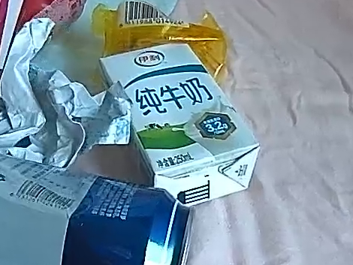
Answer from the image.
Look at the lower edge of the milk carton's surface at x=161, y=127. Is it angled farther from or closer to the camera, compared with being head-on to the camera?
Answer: Closer
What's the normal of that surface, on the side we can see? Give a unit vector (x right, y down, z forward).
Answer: [0.06, -0.70, -0.71]
